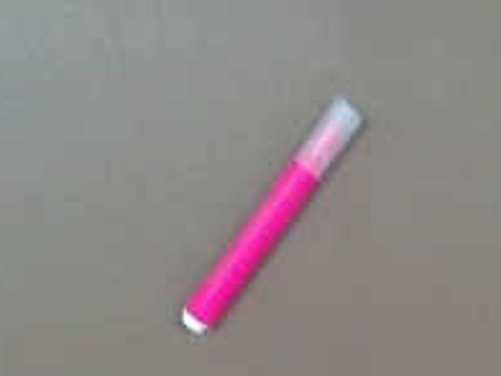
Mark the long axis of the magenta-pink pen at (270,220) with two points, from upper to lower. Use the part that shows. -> (353,107) and (191,330)
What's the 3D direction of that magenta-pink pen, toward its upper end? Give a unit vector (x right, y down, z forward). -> (0.60, -0.80, 0.00)
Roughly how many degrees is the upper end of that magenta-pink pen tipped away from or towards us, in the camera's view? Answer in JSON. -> {"direction": "towards", "degrees": 1}
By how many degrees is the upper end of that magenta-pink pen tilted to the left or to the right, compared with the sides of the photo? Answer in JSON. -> {"direction": "right", "degrees": 36}
